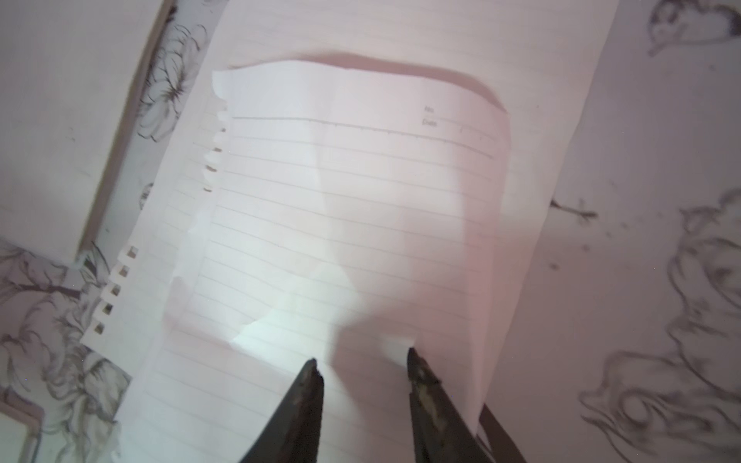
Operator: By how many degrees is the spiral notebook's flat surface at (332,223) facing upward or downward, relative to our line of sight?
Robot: 9 deg up
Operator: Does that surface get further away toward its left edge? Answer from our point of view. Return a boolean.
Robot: true
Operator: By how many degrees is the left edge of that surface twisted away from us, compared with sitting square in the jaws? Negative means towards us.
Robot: 12
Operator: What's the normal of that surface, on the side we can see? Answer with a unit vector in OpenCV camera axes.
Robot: (-0.18, -0.12, -0.98)
